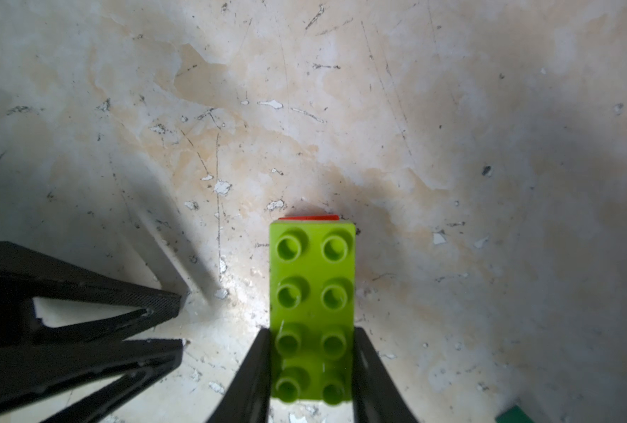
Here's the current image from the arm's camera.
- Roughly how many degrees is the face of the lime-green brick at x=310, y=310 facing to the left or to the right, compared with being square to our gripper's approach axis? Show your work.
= Normal (right, down, forward): x=-0.01, y=0.05, z=-1.00
Fingers: x=-0.03, y=-0.46, z=0.89
Result: To the left by 3 degrees.
